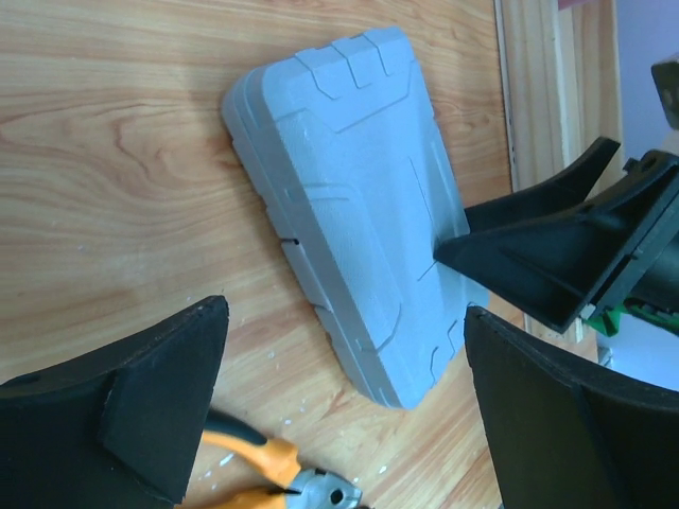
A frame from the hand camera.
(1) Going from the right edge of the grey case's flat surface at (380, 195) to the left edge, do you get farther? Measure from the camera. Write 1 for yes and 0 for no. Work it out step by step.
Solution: Normal (right, down, forward): [0.67, -0.01, -0.74]
Result: 0
